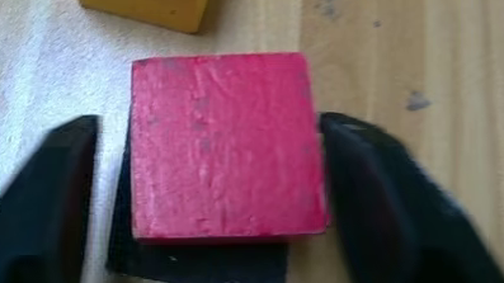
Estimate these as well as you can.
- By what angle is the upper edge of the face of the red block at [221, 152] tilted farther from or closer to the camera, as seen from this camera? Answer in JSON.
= {"direction": "farther", "degrees": 12}
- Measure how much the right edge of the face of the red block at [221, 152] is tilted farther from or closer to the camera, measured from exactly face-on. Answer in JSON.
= {"direction": "farther", "degrees": 3}
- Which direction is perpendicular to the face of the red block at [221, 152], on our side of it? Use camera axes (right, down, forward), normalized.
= [0.11, -0.24, -0.96]
